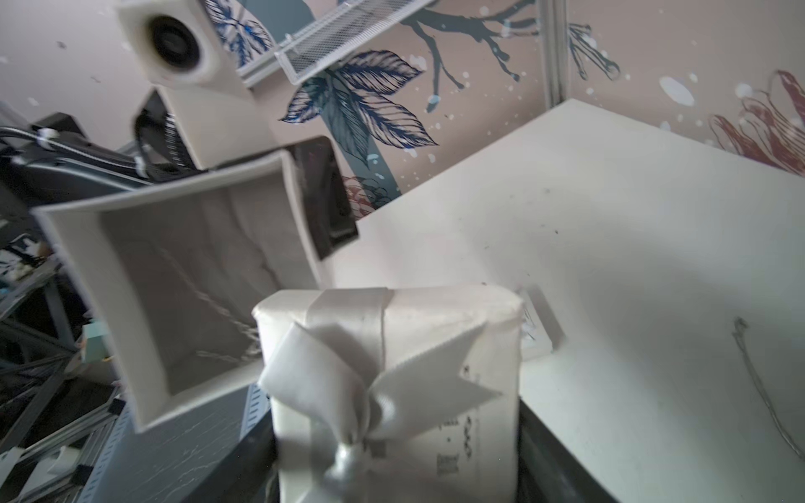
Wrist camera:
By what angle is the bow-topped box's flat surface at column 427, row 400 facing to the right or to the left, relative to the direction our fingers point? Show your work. Normal (right, down, forward): (0.12, 0.04, -0.99)
Fingers: (0.00, -0.45, 0.89)
Result: 8 deg right
